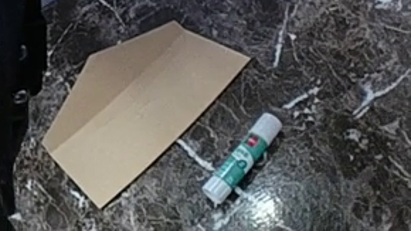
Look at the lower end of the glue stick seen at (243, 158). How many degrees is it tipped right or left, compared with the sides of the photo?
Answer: left by 39°
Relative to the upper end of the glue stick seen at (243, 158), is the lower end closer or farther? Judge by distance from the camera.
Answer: closer
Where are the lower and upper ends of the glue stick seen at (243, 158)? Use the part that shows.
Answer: (209, 198) and (275, 117)
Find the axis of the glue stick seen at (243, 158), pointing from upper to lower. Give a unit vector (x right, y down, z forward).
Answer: (-0.62, 0.72, -0.30)
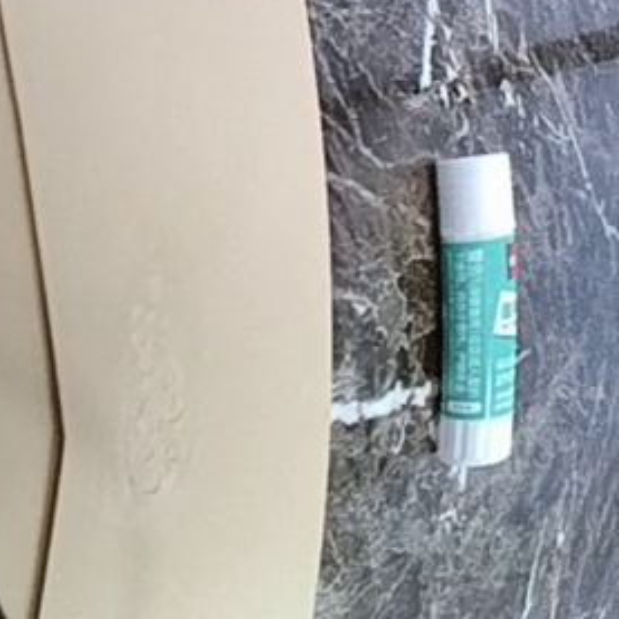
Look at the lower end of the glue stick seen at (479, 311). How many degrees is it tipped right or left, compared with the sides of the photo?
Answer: 0°
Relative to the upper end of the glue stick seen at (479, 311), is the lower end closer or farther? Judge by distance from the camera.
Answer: farther
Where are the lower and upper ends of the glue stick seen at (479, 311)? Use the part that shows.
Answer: (473, 467) and (471, 157)
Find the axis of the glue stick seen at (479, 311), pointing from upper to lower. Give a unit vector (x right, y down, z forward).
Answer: (0.05, 0.99, 0.14)
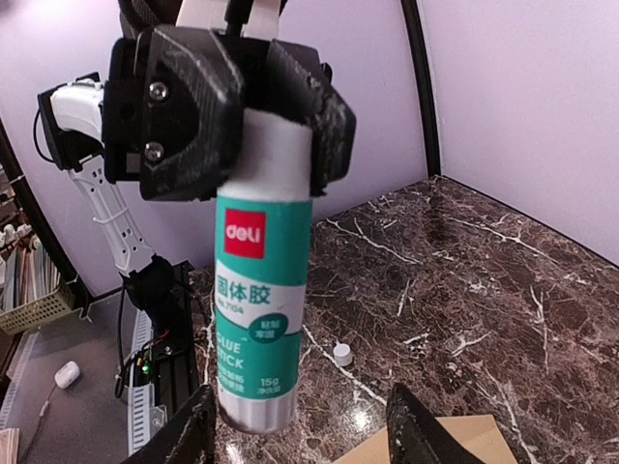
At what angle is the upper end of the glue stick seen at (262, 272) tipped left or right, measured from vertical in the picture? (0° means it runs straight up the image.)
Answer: right by 3°
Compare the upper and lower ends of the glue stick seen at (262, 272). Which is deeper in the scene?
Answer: lower
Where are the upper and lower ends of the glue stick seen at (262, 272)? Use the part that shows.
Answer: (274, 111) and (256, 432)
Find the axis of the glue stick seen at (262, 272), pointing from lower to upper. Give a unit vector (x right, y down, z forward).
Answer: (0.09, -0.98, -0.19)
